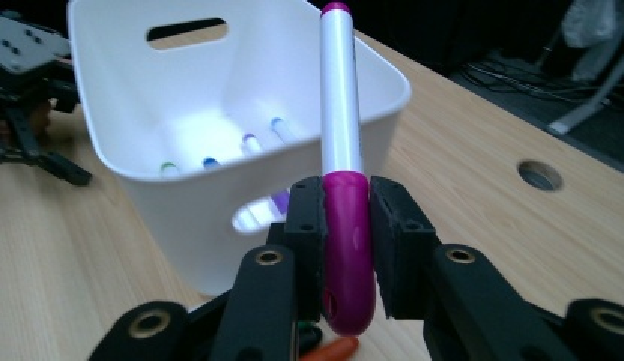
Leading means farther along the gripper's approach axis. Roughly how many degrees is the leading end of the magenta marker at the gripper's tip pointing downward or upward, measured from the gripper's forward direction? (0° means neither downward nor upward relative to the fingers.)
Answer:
Up by 45 deg
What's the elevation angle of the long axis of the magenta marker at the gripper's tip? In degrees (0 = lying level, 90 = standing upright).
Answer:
15 deg
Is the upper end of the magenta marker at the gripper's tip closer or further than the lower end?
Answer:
Further
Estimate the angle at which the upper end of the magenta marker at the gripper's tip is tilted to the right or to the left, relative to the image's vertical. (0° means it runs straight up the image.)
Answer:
Left by 4 deg
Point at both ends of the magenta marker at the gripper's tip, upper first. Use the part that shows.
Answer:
column 333, row 2 and column 354, row 334
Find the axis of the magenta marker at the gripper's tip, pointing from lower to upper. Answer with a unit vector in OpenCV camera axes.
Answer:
x=-0.01, y=-0.89, z=0.46
